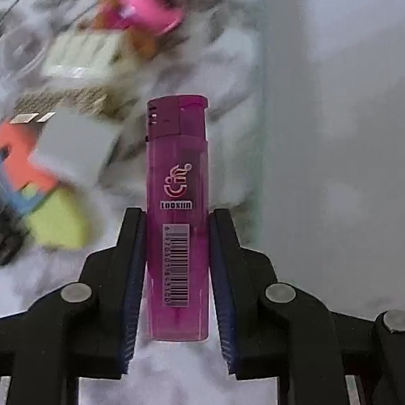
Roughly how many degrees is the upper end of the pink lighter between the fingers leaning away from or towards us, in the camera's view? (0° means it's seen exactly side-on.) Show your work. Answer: Ends: upper (175,95); lower (179,340)
Axis, lower to upper (right, down, forward): [-0.03, -0.99, 0.14]
Result: away from us by 6°
